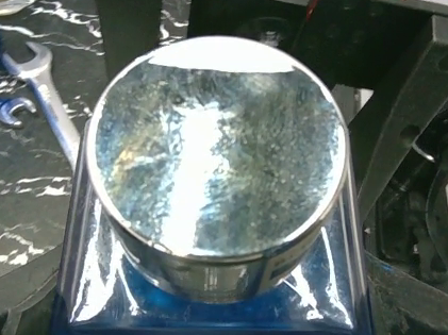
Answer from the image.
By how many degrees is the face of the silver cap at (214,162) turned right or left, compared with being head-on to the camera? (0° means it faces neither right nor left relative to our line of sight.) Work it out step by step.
Normal (right, down, forward): [0.02, -0.51, -0.86]
Result: 0°

